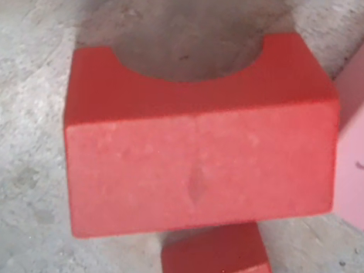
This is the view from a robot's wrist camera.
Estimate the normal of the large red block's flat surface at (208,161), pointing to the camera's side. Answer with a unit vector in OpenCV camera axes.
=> (0.13, 0.61, -0.78)
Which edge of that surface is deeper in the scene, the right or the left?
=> right
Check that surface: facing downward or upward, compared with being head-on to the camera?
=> down
